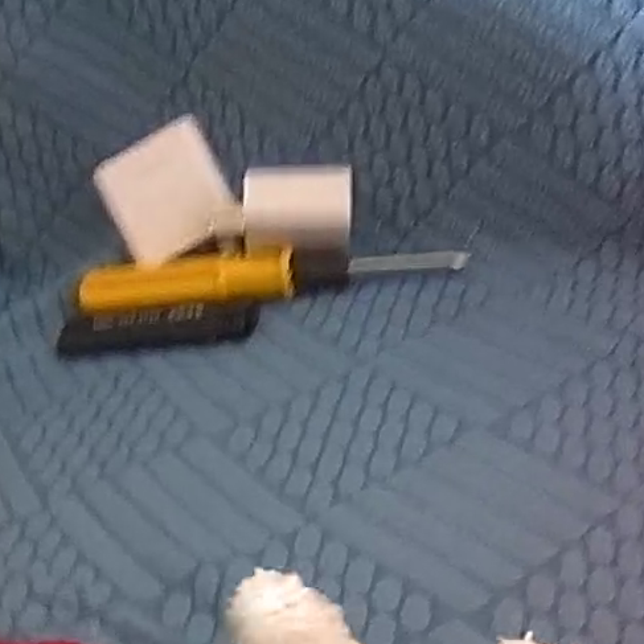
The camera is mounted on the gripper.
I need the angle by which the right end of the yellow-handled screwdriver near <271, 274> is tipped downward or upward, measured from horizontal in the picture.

5° up.

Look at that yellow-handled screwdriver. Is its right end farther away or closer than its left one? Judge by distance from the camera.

Closer.

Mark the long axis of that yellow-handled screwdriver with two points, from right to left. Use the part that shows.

<469, 260> and <74, 296>

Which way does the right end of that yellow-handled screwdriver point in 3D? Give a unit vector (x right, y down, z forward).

x=0.99, y=-0.07, z=-0.12

